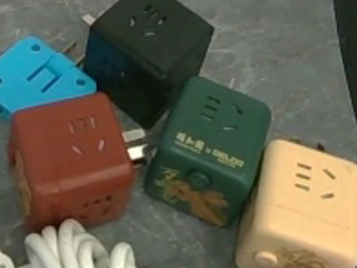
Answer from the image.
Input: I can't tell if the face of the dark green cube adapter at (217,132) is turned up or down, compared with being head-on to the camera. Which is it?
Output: up
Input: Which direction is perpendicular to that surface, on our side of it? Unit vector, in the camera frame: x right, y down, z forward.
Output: (0.19, -0.49, -0.85)
